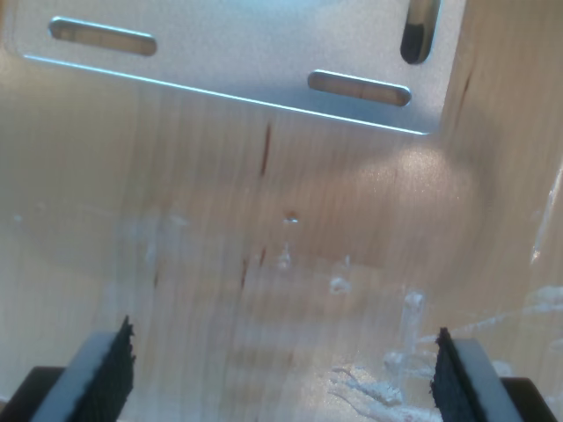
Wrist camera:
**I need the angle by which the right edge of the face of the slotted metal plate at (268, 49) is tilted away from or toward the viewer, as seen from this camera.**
Toward by 2°.

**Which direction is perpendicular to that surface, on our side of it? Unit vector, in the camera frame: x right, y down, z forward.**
x=-0.01, y=0.18, z=-0.98

